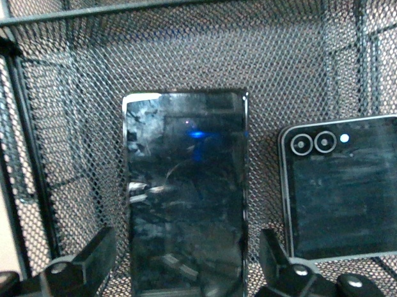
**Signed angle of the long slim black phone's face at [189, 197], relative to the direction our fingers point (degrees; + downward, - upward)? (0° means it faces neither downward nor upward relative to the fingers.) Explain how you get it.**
Normal (right, down, forward): (-0.03, 0.12, -0.99)
Fingers: (0.02, -0.13, 0.99)
Result: -1

